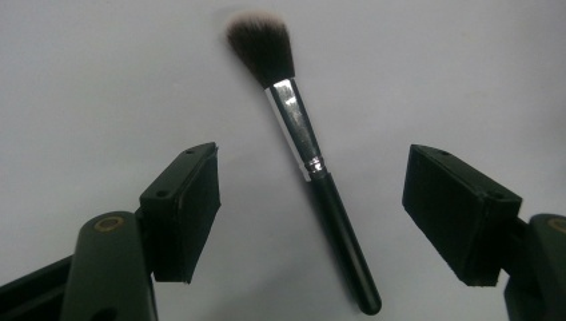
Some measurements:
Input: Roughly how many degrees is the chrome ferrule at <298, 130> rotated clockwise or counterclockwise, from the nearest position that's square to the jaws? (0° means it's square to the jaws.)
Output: counterclockwise by 22 degrees
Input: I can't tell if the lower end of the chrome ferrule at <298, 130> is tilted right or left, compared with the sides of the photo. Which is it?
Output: right
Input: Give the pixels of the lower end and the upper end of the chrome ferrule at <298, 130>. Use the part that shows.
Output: <316, 177> and <278, 82>
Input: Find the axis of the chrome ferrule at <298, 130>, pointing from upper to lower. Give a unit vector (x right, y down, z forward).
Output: x=0.37, y=0.92, z=0.09
